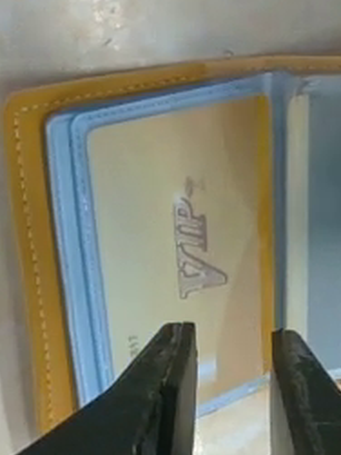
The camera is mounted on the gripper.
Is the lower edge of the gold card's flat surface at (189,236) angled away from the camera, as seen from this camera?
yes
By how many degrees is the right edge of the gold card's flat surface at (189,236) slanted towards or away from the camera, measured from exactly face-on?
33° away
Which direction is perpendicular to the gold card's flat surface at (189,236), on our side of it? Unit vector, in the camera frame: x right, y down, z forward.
[0.50, 0.26, -0.83]
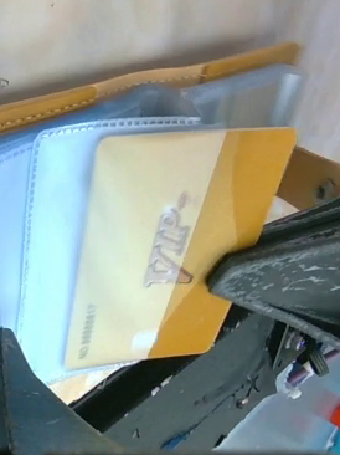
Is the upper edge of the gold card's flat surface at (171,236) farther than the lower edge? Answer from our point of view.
no
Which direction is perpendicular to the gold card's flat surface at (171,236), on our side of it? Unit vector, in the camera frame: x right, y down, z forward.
[0.51, 0.50, -0.70]
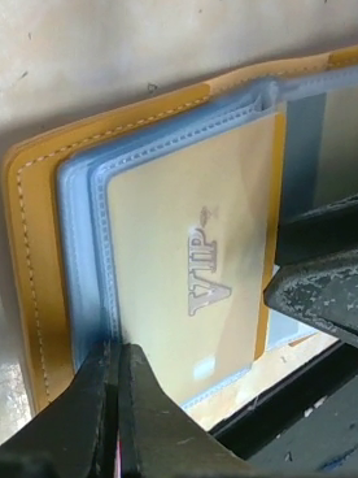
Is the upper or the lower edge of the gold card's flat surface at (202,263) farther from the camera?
lower
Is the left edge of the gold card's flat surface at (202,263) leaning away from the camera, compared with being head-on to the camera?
no
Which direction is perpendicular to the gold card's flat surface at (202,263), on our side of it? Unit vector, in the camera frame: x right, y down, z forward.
[0.65, 0.36, -0.67]
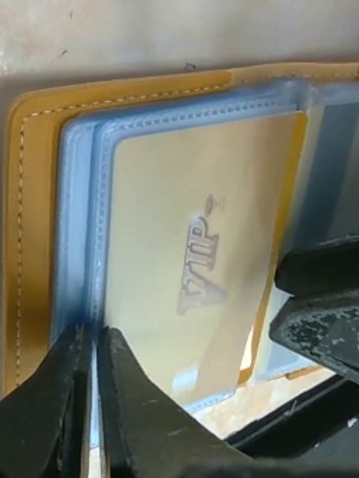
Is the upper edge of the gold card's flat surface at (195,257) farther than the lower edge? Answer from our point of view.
no
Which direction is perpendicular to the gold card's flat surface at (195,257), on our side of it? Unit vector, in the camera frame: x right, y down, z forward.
[0.58, 0.39, -0.71]
